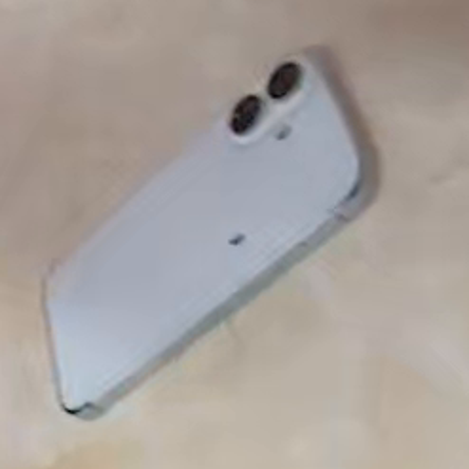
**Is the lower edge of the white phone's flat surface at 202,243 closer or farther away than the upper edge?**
closer

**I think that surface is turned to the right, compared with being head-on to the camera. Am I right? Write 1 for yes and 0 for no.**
0

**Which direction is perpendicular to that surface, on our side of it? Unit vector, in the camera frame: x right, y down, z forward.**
[-0.67, -0.39, -0.63]

